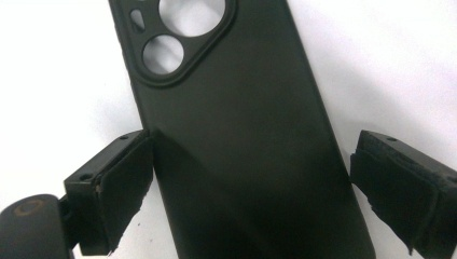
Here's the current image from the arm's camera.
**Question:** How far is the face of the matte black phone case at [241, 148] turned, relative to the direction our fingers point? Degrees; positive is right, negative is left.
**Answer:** -3

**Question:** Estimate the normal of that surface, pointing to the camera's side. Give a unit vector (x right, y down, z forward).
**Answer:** x=-0.03, y=0.00, z=-1.00

